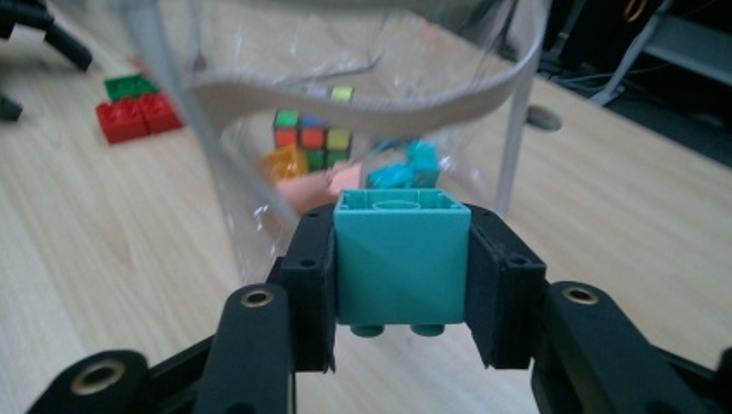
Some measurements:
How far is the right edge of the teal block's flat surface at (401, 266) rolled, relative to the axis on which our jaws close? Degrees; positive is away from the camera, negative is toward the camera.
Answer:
0
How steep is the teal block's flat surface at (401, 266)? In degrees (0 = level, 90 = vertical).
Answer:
51 deg
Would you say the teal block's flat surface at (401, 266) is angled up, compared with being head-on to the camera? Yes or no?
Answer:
No
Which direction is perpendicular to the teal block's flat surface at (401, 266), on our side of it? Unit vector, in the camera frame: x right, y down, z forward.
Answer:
(0.00, 0.16, -0.99)
